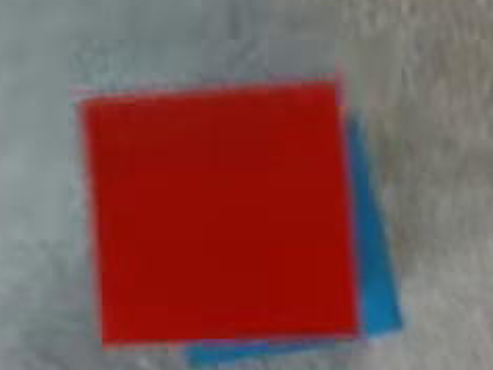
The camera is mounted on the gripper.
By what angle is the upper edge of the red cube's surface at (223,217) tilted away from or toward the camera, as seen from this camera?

8 deg toward.

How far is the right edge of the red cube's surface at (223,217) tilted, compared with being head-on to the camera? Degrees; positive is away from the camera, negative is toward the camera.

-1

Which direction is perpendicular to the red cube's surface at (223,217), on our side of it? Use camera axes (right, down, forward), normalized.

x=0.00, y=0.11, z=-0.99

